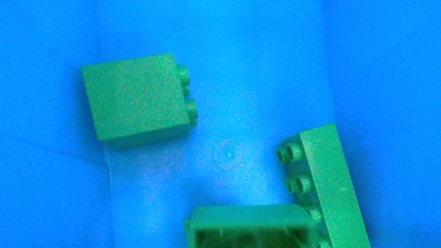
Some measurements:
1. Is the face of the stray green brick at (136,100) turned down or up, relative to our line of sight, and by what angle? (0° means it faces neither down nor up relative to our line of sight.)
Up by 15 deg.
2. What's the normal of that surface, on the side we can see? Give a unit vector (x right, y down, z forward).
(0.10, -0.19, -0.98)
